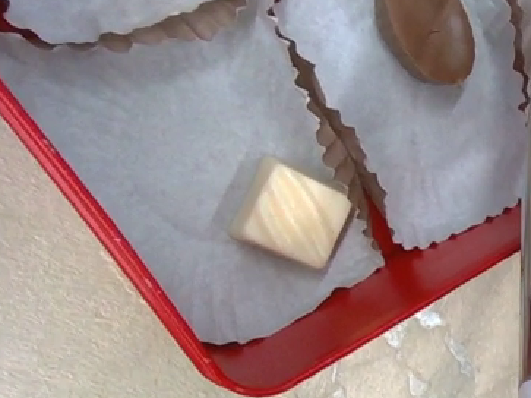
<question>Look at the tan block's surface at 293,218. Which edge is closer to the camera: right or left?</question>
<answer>the left edge</answer>
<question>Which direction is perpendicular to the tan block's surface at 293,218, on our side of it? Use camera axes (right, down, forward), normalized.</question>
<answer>(0.11, 0.09, -0.99)</answer>
